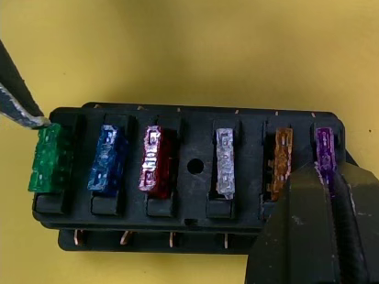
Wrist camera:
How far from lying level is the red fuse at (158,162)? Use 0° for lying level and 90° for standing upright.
2 degrees.
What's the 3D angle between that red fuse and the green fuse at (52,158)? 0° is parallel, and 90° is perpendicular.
3 degrees.
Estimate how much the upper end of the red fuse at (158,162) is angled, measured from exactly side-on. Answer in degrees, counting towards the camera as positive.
-14
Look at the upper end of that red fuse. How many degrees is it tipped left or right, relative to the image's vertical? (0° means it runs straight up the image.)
Right by 4 degrees.
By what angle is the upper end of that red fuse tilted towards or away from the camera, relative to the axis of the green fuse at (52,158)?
Away by 3 degrees.
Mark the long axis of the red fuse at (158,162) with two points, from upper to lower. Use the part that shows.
(161,126) and (155,198)
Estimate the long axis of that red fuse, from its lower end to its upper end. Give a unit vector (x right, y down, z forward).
[0.04, -0.95, 0.30]
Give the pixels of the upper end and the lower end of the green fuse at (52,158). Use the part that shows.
(58,124) and (47,193)
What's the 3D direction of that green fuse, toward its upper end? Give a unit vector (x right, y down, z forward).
[0.06, -0.97, 0.24]
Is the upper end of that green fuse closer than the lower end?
Nope.
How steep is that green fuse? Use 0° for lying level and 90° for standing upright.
1 degree.
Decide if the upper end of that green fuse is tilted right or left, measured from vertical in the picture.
Right.
